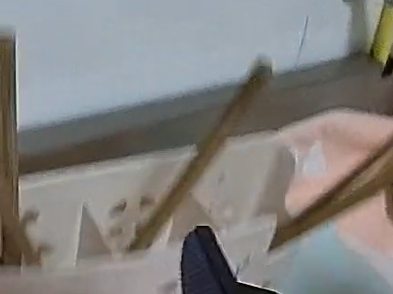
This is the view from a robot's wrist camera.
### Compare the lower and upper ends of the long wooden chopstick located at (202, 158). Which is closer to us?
The upper end

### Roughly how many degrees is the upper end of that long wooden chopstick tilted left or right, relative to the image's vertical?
Right by 35°

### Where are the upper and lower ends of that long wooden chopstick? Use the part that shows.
(268, 61) and (132, 253)

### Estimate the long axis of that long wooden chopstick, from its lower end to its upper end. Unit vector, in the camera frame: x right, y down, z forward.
(0.53, -0.76, -0.38)

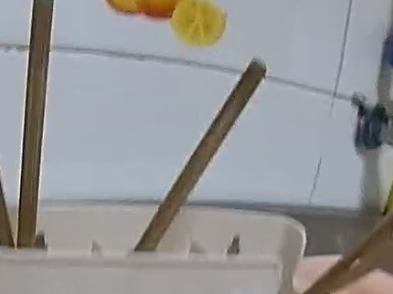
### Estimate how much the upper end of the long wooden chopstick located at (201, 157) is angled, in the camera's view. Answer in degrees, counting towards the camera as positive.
5

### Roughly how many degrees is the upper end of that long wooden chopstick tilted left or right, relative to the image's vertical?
Right by 32°

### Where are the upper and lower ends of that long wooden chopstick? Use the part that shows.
(261, 62) and (140, 253)

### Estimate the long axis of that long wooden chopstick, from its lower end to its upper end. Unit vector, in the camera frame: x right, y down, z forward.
(0.53, -0.84, -0.08)

